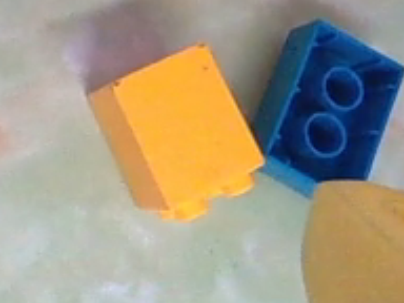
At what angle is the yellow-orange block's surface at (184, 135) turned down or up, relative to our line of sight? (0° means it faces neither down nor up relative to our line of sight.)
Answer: 5 degrees up
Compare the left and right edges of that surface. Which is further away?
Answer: Right
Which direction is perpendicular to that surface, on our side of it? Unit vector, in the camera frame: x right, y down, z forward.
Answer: x=0.34, y=-0.06, z=-0.94
